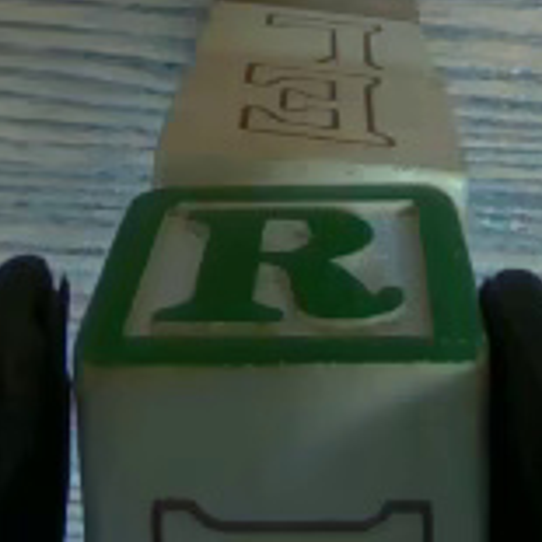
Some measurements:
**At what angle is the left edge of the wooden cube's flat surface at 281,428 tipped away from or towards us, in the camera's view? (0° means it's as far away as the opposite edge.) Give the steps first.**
Normal (right, down, forward): (-0.02, 0.40, -0.92)
Result: 0°

